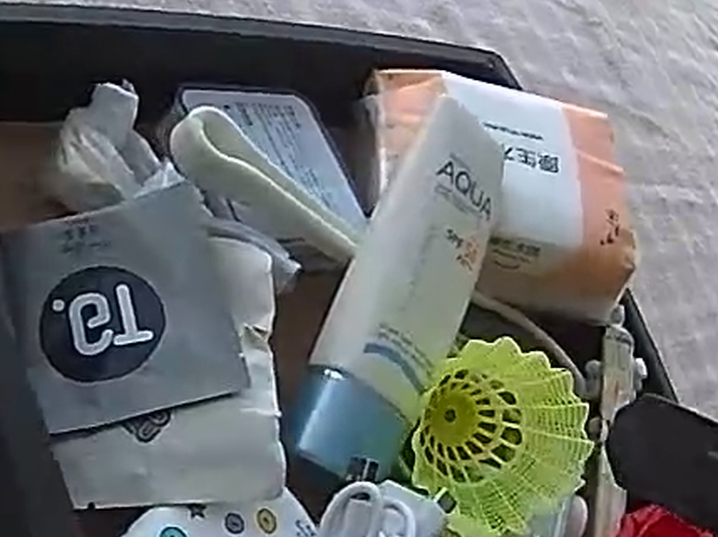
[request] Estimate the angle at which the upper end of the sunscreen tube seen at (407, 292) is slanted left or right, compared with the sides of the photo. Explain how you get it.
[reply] Ends: upper (475, 107); lower (327, 474)
Result: 22 deg right
